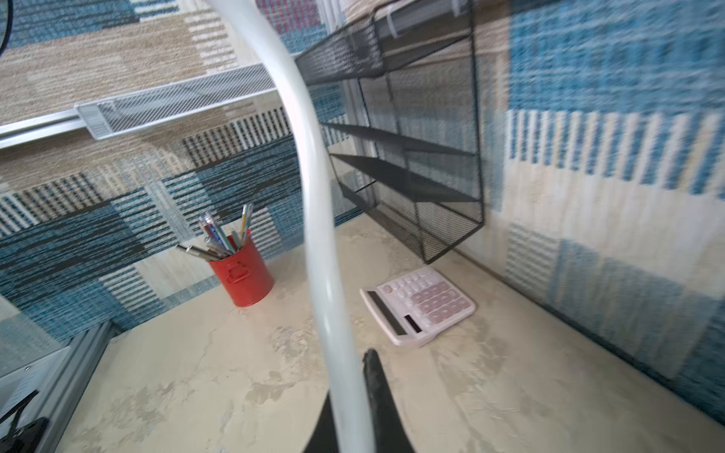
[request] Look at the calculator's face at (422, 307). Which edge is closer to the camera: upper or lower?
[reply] the lower edge
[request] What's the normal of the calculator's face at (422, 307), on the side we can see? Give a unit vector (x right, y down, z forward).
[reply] [-0.12, -0.87, -0.48]
